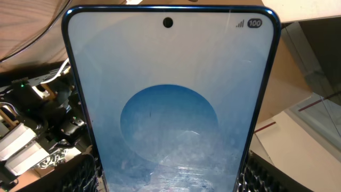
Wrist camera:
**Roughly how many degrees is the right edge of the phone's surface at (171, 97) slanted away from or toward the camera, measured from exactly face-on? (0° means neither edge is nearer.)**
3 degrees toward the camera

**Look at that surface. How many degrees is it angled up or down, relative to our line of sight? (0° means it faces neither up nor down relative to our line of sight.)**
26 degrees down

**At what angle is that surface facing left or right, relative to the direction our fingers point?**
2 degrees left

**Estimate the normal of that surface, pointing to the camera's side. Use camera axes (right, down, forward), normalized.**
(-0.05, 0.43, -0.90)

